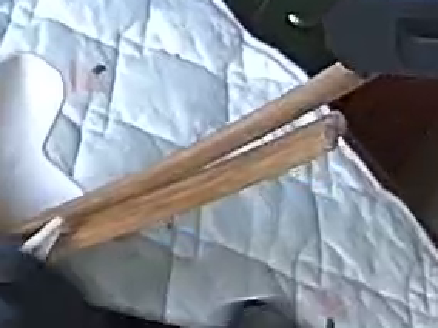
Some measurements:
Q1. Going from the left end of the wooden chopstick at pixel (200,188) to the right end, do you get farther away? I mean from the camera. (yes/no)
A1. No

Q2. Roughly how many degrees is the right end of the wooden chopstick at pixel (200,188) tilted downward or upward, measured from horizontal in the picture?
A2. Up by 22 deg

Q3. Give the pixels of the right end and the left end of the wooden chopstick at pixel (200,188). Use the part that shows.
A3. (344,124) and (51,243)

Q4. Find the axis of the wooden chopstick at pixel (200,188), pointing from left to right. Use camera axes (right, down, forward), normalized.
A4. (0.70, -0.27, -0.66)

